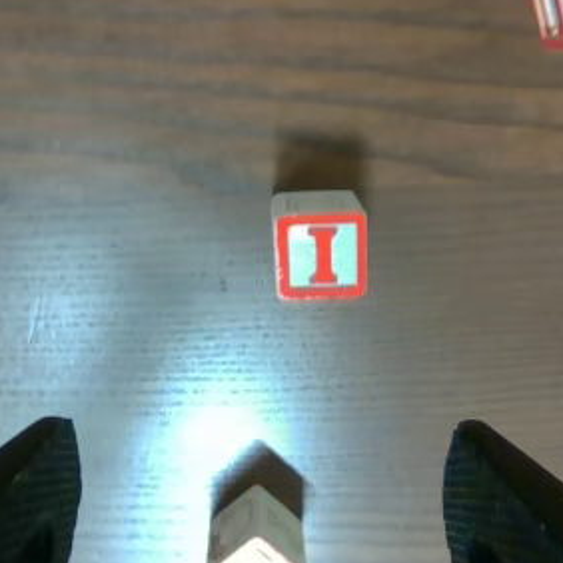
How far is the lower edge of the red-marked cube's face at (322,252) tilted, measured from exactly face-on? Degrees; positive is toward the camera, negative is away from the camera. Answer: -18
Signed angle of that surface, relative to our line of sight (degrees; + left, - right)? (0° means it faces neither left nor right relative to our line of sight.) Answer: -5
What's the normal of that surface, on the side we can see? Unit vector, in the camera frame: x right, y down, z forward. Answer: (0.03, 0.34, -0.94)
